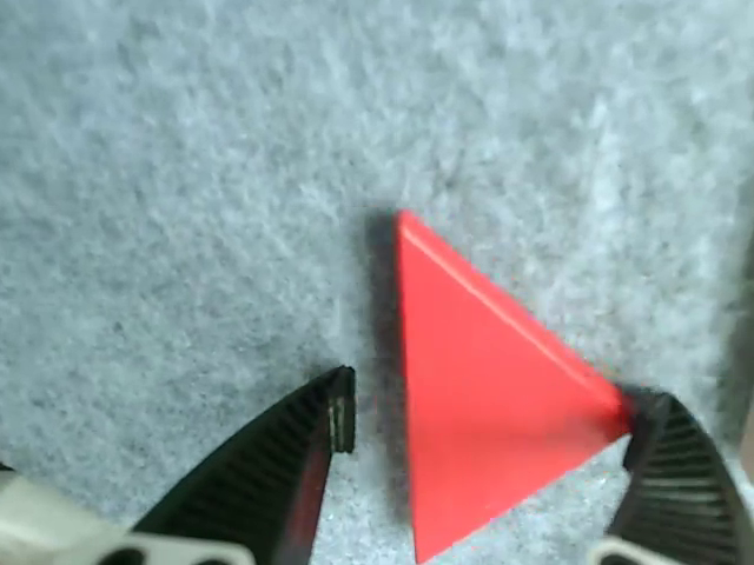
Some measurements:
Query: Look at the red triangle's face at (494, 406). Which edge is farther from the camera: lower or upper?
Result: the lower edge
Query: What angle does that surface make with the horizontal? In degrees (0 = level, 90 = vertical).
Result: 4°
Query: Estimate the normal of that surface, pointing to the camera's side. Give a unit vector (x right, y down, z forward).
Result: [-0.14, 0.44, -0.89]
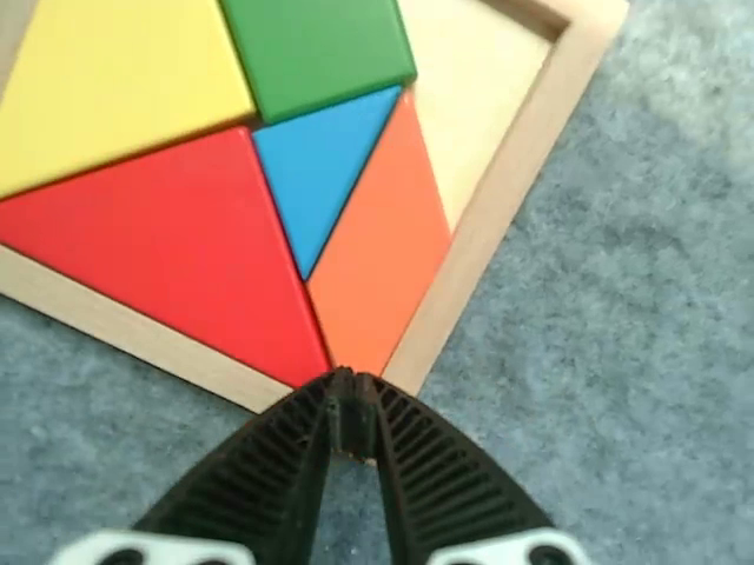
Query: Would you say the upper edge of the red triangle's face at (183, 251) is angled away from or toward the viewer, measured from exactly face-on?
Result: toward the viewer
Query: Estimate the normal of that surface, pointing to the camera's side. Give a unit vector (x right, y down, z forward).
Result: [0.00, 0.19, -0.98]
